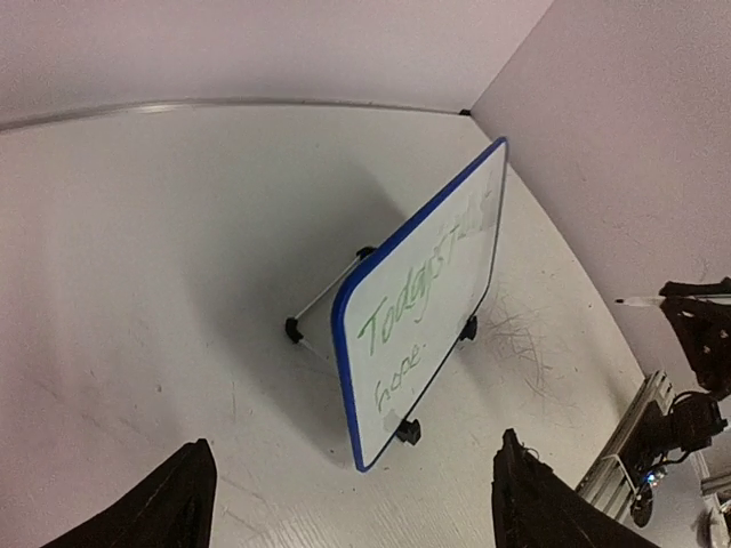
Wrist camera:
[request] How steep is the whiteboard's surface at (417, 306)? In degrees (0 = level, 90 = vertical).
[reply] 56°.
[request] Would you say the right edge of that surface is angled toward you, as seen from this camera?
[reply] No.
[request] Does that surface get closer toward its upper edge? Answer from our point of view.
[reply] Yes.
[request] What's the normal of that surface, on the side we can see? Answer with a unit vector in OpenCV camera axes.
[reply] [0.83, 0.30, -0.47]
